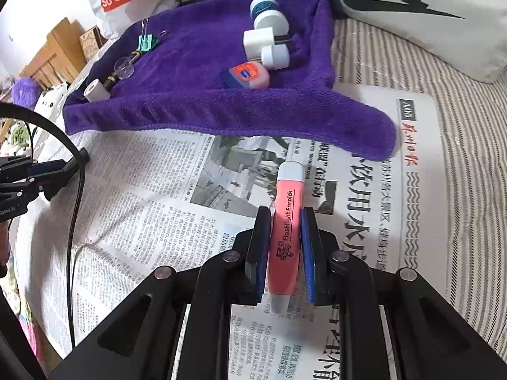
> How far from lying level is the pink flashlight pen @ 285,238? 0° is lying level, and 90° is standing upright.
1 degree.
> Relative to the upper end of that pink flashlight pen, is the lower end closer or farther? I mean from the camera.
Closer.
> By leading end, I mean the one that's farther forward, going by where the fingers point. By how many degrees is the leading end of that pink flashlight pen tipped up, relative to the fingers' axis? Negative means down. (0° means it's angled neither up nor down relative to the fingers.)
46
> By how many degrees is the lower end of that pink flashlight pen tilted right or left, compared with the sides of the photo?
5 degrees left.
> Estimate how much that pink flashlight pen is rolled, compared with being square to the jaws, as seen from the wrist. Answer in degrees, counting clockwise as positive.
7
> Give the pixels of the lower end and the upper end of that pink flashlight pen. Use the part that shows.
278,314 and 292,160
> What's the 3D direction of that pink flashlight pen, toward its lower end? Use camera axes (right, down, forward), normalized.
[-0.15, 0.93, -0.33]
